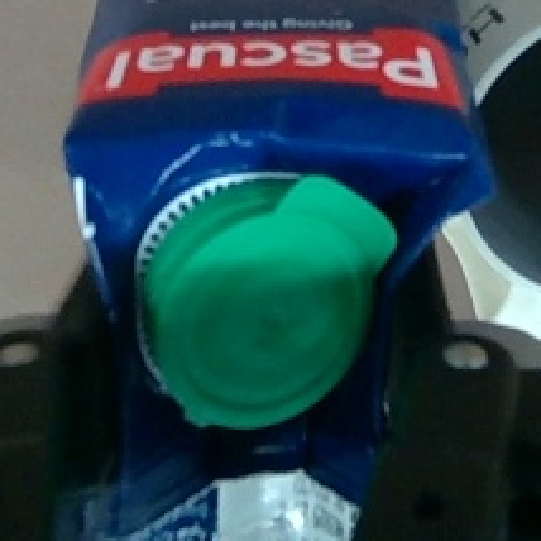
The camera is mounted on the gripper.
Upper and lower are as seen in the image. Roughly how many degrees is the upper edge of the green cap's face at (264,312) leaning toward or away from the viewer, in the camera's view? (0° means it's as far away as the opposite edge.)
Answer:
Toward by 25°.
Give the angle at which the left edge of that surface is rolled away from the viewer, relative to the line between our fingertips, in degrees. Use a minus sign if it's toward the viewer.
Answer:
-8
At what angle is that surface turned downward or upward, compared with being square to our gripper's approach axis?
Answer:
0°.
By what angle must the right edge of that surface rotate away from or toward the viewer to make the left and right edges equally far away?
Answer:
Turn it toward the viewer by 5°.
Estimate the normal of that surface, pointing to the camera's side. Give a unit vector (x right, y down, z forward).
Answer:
[0.09, 0.39, -0.92]
